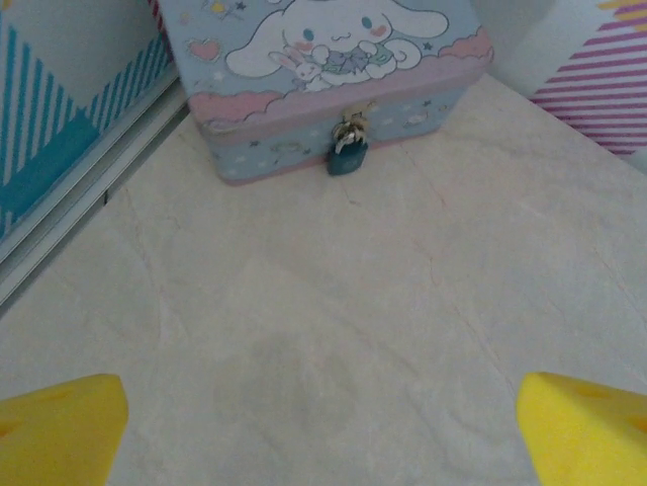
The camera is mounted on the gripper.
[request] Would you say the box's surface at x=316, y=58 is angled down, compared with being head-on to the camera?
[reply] Nope.
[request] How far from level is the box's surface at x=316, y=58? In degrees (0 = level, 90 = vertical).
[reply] 2 degrees.
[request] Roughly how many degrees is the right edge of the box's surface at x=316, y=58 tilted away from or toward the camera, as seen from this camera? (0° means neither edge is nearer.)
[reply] 7 degrees away from the camera.
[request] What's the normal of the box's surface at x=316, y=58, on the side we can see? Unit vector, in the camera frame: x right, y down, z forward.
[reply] [0.12, -0.23, -0.97]
